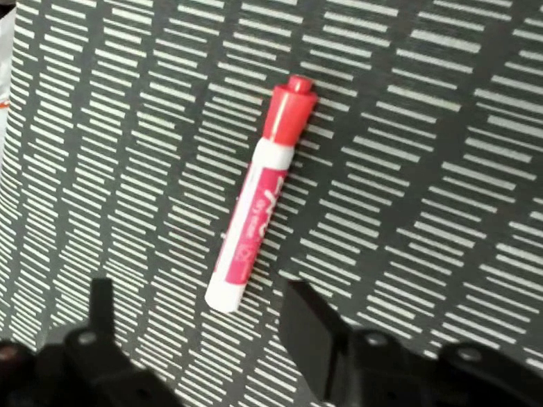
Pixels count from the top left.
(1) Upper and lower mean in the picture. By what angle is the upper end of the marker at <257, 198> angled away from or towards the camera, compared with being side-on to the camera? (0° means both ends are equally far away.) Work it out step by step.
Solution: Ends: upper <301, 76>; lower <217, 310>
Axis, lower to upper (right, down, forward): [0.31, -0.88, -0.36]
Result: Towards the camera by 22°
